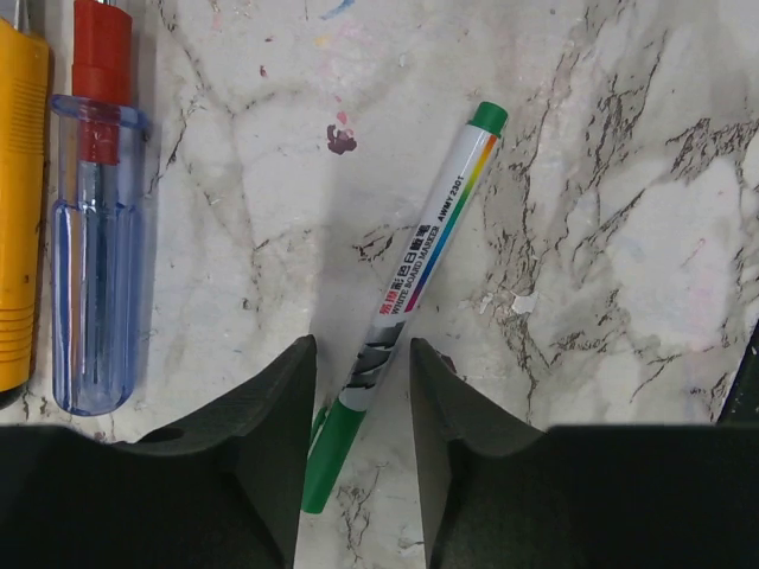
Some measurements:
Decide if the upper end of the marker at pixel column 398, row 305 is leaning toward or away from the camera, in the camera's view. toward
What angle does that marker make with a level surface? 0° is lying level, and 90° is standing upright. 2 deg
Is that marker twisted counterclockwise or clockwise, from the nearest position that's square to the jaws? clockwise
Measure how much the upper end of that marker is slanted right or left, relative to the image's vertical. 25 deg right
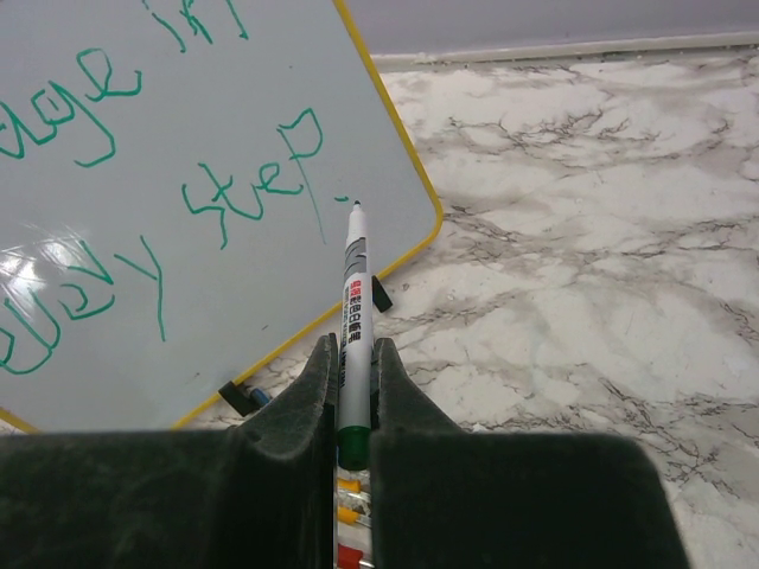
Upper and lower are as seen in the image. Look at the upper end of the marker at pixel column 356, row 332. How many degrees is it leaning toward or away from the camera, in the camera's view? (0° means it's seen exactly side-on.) 56 deg away
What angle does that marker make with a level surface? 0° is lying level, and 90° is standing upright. 24 deg
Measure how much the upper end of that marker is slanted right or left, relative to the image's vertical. 0 deg
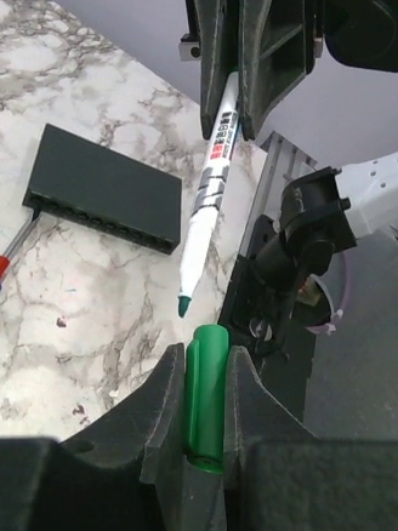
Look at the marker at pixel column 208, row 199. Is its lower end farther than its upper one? nope
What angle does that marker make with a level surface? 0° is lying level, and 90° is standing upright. 9 deg
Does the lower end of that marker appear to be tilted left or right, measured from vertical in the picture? left
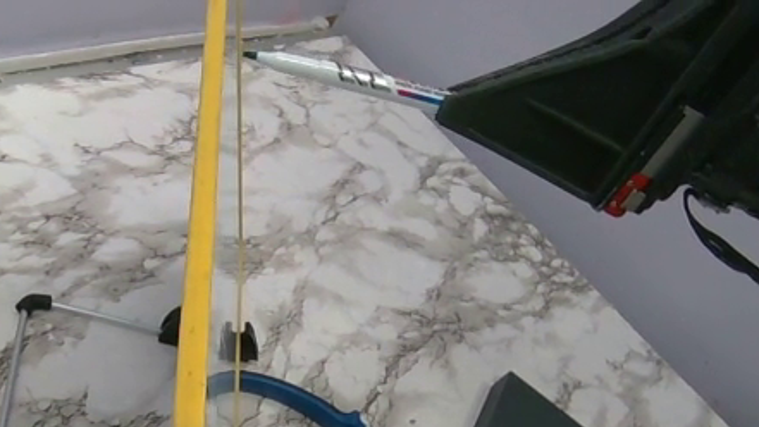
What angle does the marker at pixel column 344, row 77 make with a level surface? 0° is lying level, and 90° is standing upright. 12 deg
